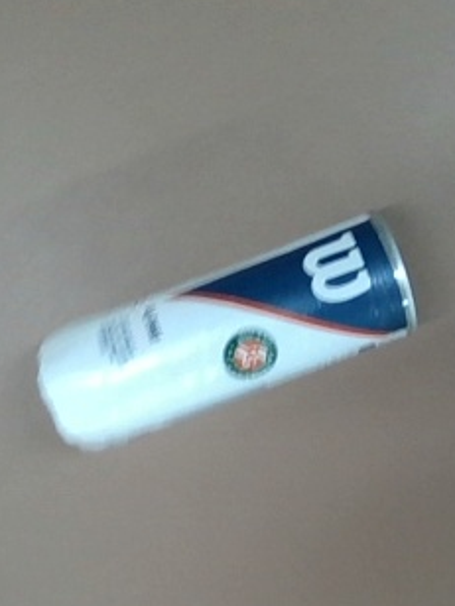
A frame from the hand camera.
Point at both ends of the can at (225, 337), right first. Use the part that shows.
(404, 265) and (49, 409)
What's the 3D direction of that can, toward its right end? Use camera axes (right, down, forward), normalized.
x=0.93, y=-0.38, z=-0.04
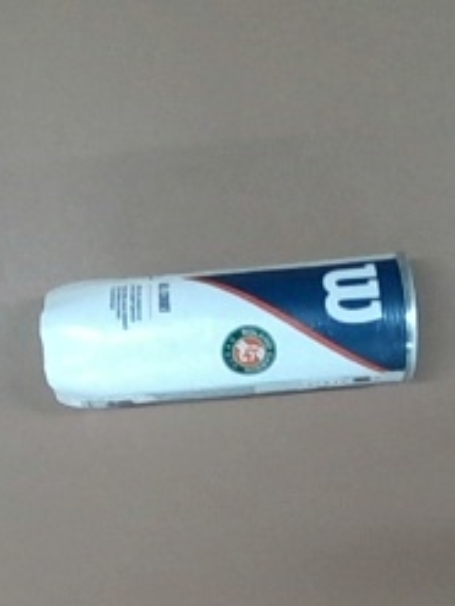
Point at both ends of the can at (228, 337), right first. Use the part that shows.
(416, 321) and (42, 352)
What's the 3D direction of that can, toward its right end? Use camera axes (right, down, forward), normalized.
x=1.00, y=-0.08, z=-0.03
